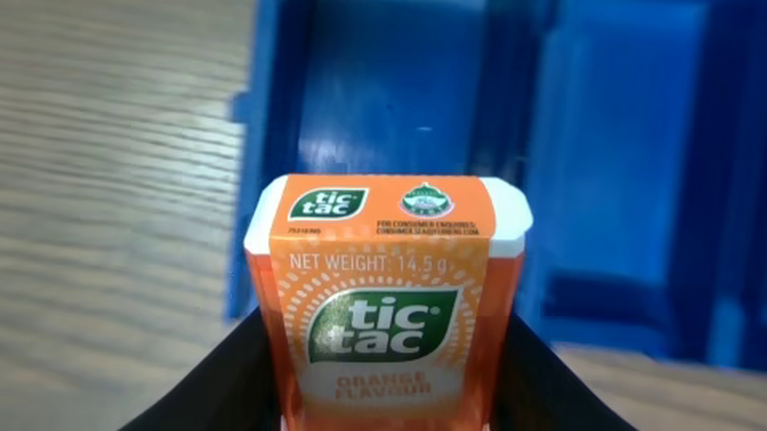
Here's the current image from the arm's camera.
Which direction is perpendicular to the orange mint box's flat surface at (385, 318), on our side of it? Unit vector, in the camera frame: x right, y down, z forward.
(0.00, 0.57, -0.82)

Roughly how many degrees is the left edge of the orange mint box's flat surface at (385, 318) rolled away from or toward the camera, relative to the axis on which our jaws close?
3° toward

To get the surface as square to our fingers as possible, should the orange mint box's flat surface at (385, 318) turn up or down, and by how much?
0°

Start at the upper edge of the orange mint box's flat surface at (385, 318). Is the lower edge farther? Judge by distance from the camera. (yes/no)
yes

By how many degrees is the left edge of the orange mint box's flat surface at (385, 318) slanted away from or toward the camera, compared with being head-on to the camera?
1° toward

